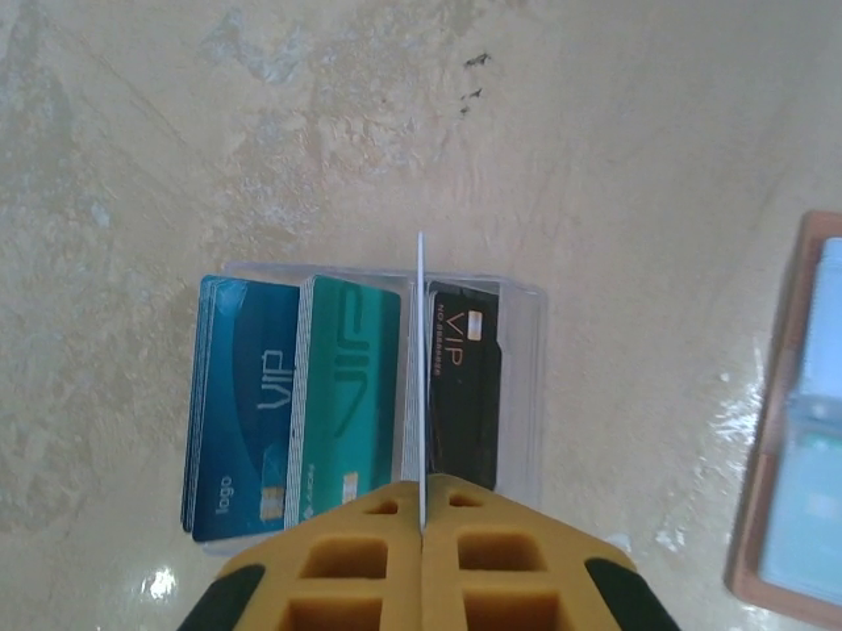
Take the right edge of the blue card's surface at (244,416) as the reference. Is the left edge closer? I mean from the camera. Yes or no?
Yes
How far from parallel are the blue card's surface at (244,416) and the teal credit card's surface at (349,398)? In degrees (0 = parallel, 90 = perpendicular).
21°
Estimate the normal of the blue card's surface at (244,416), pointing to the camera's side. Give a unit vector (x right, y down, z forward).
x=0.52, y=-0.04, z=-0.85
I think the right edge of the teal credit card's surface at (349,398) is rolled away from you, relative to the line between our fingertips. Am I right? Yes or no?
Yes
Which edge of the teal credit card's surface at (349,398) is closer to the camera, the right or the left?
The left edge
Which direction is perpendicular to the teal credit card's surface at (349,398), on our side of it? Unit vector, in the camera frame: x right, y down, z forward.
x=0.79, y=0.00, z=-0.62
